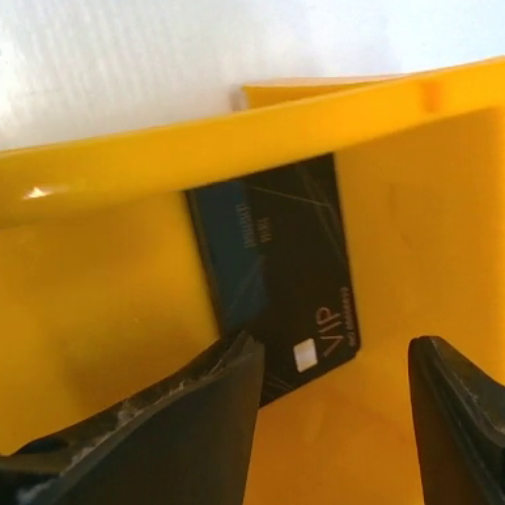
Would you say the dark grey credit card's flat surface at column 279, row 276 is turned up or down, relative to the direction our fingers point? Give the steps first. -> Normal (right, down, forward): x=0.41, y=0.25, z=-0.88
Fingers: x=0.11, y=-0.74, z=0.66
Result: Up.
